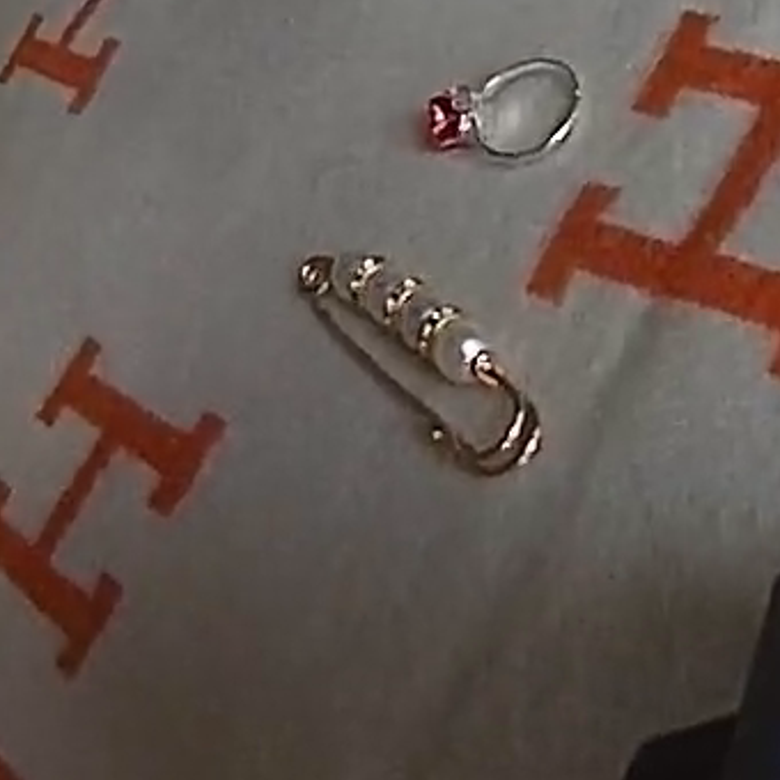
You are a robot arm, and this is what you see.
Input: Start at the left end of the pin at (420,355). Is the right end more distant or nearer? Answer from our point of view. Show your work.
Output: Ends: right (531,457); left (312,251)
Axis, left to right (right, down, forward): x=0.52, y=0.50, z=-0.70
Result: Nearer.
